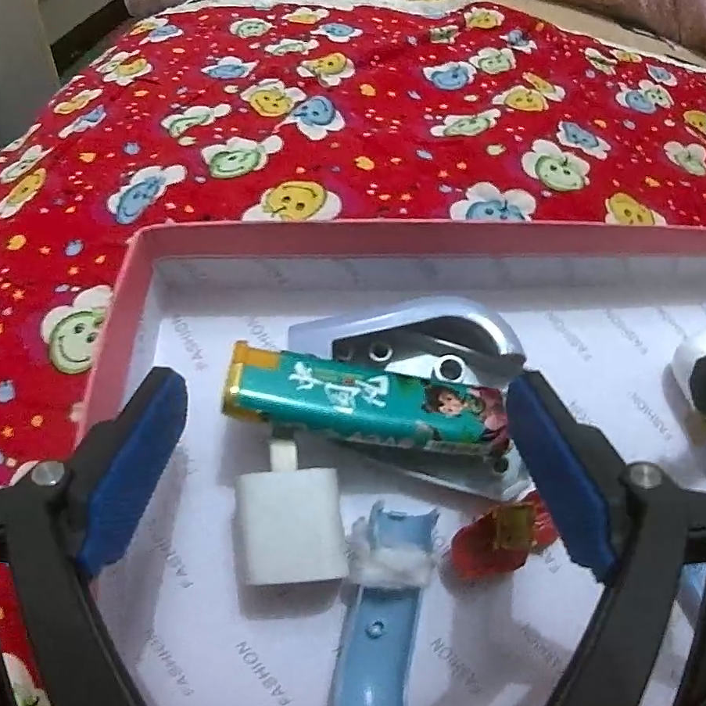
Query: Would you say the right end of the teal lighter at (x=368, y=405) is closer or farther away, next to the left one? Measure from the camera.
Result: Farther away.
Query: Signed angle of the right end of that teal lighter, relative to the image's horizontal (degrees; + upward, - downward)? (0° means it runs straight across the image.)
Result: -12
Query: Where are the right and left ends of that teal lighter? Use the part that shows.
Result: (x=509, y=430) and (x=228, y=371)
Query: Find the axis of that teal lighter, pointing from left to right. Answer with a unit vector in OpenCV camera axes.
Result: x=0.96, y=0.23, z=0.16
